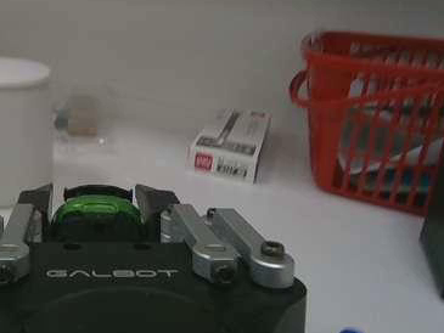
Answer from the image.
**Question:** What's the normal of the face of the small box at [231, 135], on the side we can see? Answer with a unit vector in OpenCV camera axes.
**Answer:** (0.13, -0.91, -0.39)

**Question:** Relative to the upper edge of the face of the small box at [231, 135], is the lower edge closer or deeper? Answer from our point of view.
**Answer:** closer

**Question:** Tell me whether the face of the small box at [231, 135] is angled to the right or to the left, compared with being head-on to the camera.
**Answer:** right

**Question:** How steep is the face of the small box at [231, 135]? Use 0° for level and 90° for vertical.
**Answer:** 0°

